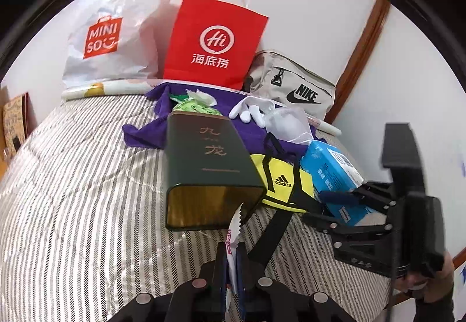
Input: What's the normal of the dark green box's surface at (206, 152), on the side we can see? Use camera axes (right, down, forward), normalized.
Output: (0.30, -0.76, -0.58)
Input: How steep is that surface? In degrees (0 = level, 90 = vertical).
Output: 1 degree
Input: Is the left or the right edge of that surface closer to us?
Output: left
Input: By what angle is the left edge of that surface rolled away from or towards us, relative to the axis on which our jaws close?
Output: 16 degrees towards
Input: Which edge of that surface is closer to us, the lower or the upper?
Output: lower
